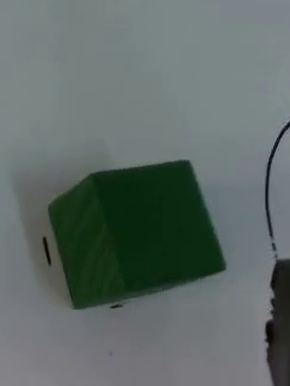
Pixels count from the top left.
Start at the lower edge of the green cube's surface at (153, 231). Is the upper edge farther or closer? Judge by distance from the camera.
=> farther
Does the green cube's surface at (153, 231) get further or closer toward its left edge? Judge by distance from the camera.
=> closer
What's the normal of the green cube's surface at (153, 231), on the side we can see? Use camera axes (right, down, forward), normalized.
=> x=0.41, y=-0.34, z=-0.85
